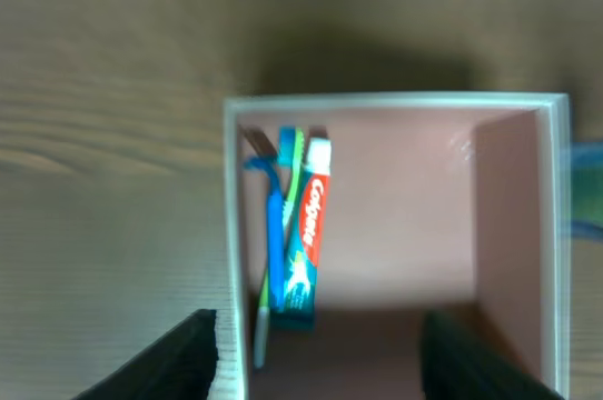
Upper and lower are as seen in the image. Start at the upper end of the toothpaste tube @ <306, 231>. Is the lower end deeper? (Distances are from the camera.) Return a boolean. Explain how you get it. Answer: Ends: lower <293, 328>; upper <319, 138>
Axis, upper to lower (right, down, forward): x=-0.13, y=0.99, z=0.08
Result: true
